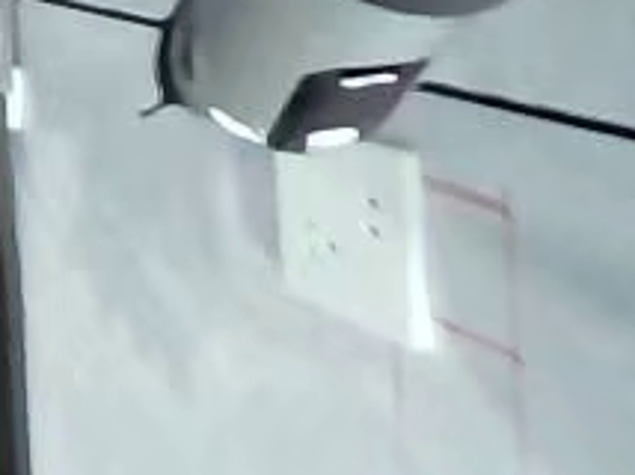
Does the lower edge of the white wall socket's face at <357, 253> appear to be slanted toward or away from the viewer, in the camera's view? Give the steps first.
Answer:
Normal (right, down, forward): x=-0.69, y=0.32, z=-0.65
Result: away from the viewer
